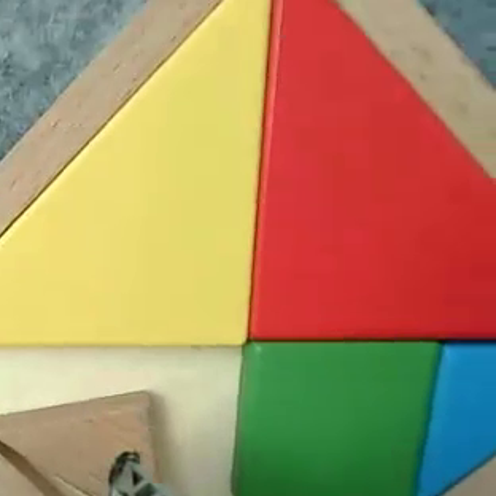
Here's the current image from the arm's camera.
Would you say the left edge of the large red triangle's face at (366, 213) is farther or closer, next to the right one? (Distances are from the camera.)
closer
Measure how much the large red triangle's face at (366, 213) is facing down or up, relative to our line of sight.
down by 6°
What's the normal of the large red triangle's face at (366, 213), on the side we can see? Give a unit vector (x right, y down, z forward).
x=0.23, y=0.12, z=-0.96
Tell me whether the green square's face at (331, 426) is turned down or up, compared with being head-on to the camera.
down
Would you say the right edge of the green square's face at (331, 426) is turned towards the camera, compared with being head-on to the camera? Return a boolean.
false
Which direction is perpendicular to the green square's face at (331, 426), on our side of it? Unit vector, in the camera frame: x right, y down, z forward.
x=0.22, y=0.14, z=-0.97
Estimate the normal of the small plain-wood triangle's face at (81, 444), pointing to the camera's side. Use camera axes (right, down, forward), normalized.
x=0.23, y=0.15, z=-0.96
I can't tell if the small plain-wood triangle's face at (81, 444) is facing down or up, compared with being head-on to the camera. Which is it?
down
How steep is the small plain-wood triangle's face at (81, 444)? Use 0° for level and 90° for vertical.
1°
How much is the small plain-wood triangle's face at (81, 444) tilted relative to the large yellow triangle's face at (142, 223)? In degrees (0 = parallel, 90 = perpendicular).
2°
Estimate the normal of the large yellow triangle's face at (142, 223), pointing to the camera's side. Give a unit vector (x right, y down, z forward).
x=0.21, y=0.12, z=-0.97
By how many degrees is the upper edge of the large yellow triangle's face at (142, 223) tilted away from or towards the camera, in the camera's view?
towards the camera by 5°
